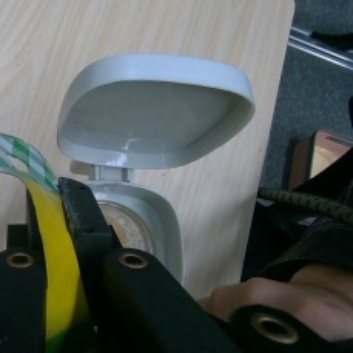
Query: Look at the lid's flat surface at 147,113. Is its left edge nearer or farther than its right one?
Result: Nearer
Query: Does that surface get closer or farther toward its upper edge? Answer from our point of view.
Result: Closer
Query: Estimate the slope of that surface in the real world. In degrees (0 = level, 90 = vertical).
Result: 87°
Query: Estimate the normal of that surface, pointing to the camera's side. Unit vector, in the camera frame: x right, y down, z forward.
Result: x=0.10, y=0.94, z=-0.32
